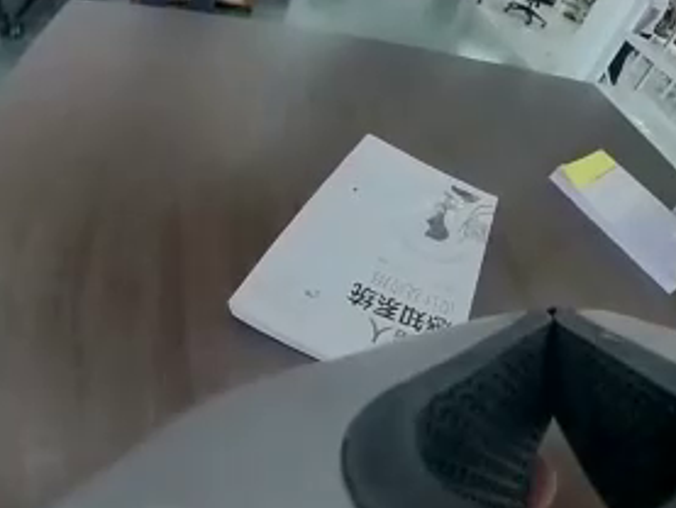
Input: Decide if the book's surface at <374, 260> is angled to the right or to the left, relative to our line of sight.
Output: To the right
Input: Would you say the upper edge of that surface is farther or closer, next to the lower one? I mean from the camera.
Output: Farther
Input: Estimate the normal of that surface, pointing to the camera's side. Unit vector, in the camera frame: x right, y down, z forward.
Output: x=0.10, y=-0.54, z=-0.84
